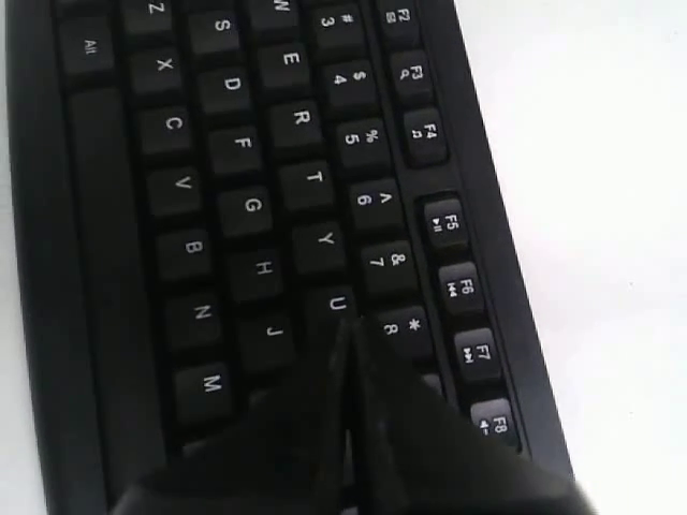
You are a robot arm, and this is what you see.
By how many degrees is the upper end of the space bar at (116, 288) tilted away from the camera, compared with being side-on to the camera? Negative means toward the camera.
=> 8
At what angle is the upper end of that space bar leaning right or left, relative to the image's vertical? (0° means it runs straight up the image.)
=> 6 degrees left
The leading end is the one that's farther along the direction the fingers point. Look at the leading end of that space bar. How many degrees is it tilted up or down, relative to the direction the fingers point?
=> 60 degrees up
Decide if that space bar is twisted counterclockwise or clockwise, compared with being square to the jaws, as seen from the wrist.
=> counterclockwise
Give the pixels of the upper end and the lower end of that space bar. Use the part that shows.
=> (93, 89) and (139, 493)
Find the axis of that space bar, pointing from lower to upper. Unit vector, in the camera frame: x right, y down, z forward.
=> x=-0.18, y=-0.98, z=0.12
